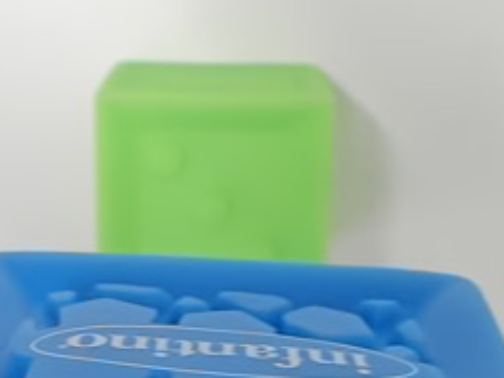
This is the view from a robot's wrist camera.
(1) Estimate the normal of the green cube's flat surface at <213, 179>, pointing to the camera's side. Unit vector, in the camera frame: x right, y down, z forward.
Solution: x=0.07, y=0.23, z=-0.97
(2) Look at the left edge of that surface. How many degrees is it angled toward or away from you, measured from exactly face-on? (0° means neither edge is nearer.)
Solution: Toward me by 2 degrees
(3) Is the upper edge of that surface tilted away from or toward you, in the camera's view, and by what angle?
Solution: Toward me by 13 degrees
